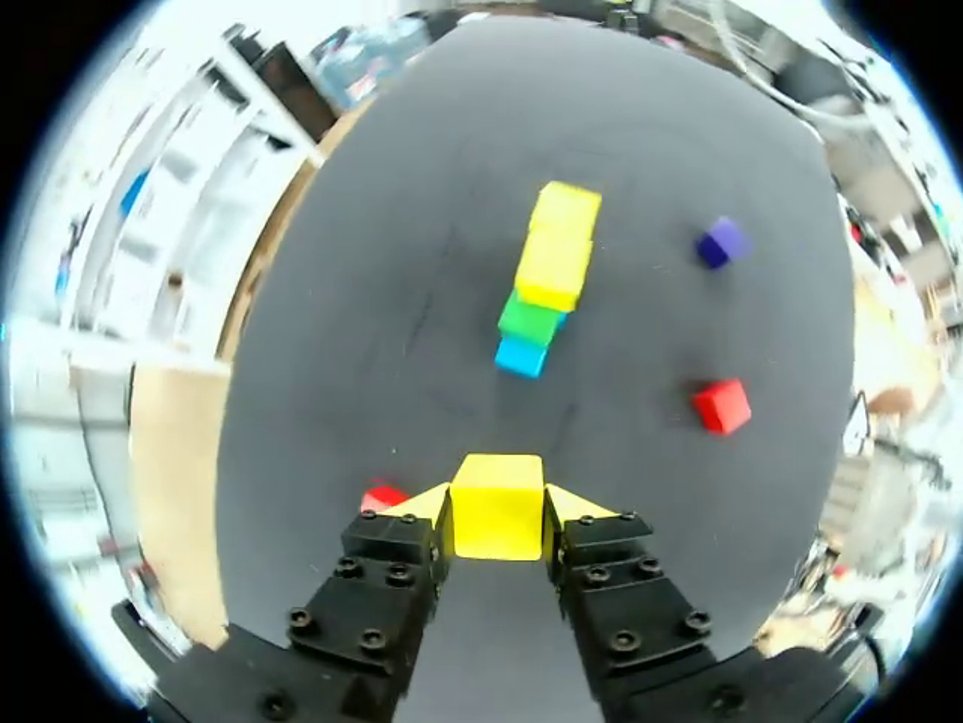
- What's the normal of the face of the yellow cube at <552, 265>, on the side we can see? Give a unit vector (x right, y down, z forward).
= (-0.17, -0.12, -0.98)
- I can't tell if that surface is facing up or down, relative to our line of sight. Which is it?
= up
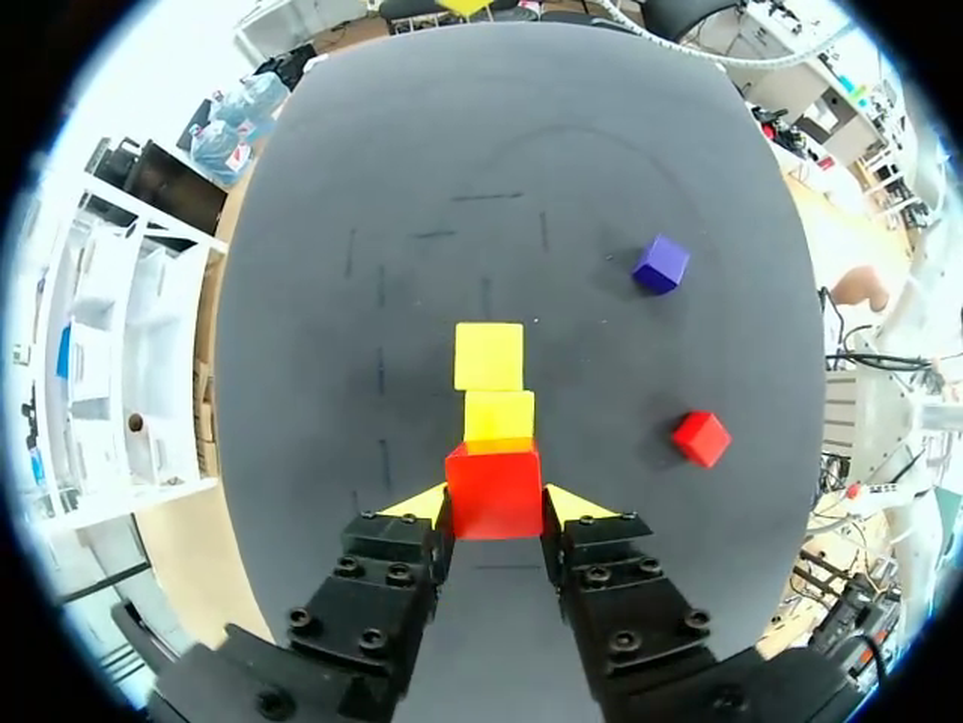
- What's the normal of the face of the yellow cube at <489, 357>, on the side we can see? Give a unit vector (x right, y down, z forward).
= (-0.07, -0.08, -0.99)
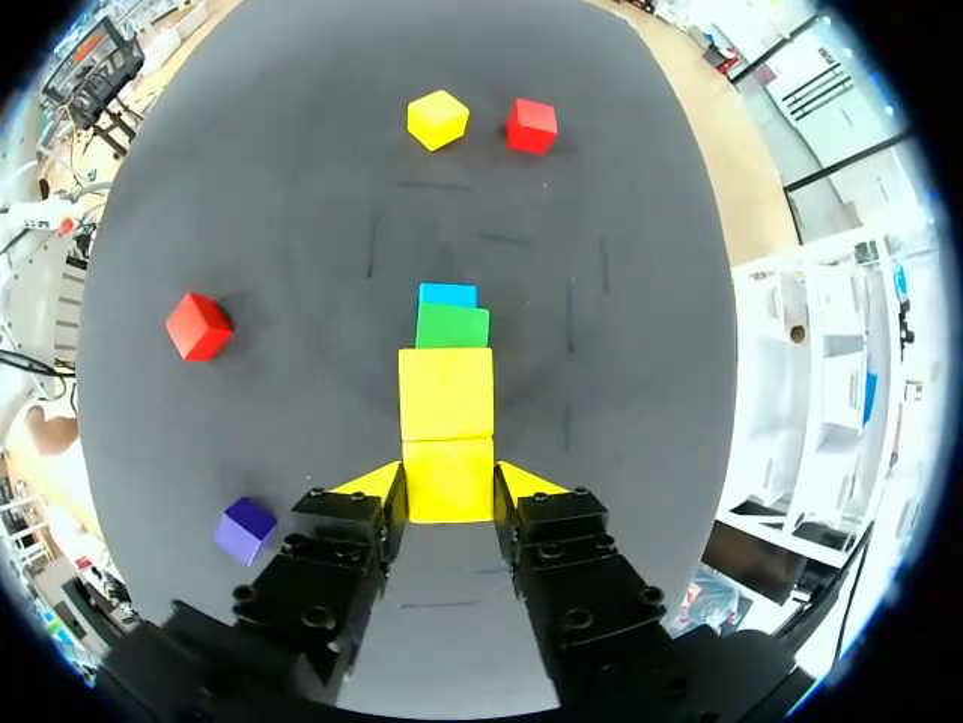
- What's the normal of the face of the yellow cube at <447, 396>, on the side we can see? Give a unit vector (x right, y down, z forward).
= (0.15, -0.05, -0.99)
